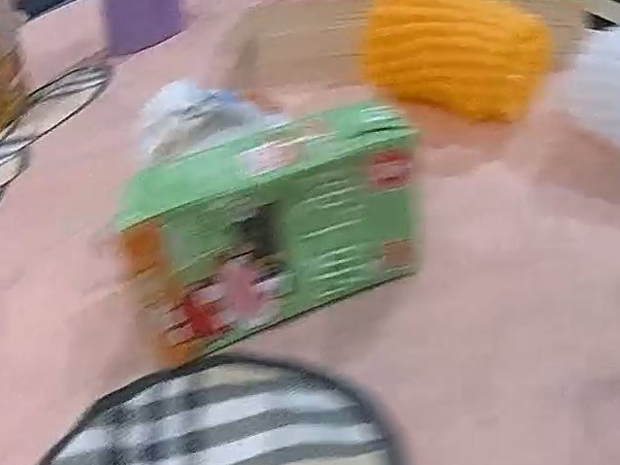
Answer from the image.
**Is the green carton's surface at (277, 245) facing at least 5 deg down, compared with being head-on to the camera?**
Yep.

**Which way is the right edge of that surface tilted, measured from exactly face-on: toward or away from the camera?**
Away.

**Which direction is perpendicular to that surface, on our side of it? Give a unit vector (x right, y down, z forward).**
x=0.28, y=0.43, z=-0.86

